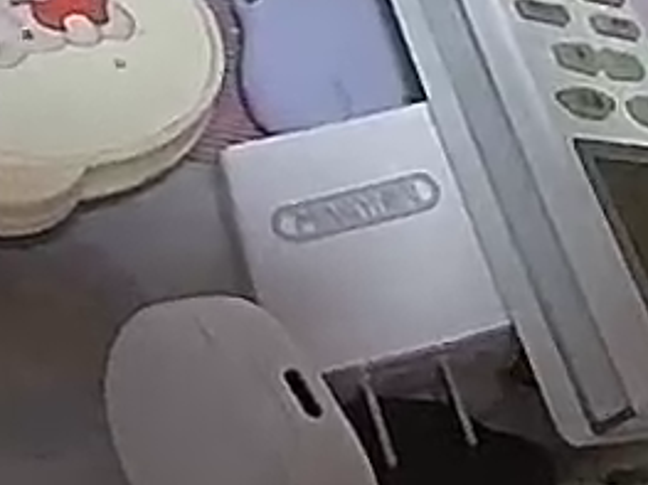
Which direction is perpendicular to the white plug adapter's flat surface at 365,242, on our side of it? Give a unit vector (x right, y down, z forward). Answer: x=0.03, y=-0.38, z=-0.93
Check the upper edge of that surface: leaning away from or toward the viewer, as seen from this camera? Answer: Away from the viewer
